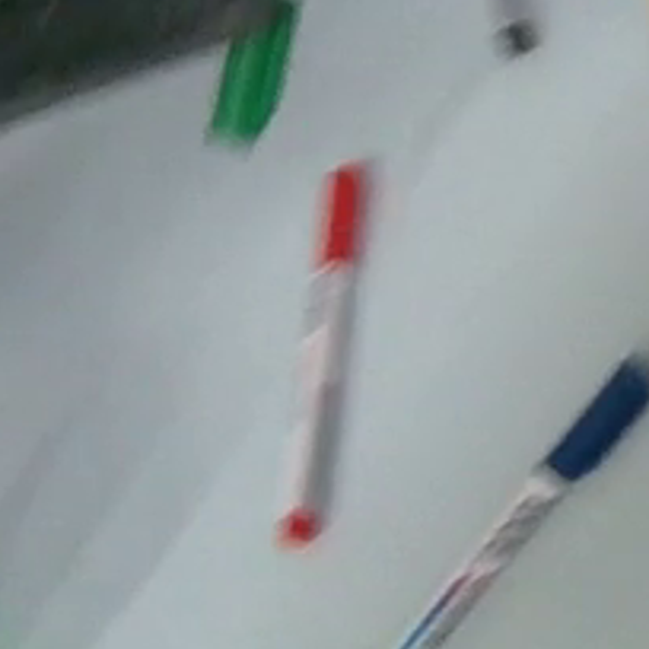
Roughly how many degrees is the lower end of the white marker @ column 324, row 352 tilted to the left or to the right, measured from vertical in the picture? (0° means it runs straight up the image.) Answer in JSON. {"direction": "left", "degrees": 7}
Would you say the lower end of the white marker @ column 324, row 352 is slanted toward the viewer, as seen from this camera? Yep.
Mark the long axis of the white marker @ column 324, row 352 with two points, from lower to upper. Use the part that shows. column 302, row 546 and column 346, row 161
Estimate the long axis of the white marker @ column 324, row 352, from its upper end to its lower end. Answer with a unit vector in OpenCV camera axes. (-0.09, 0.87, -0.48)
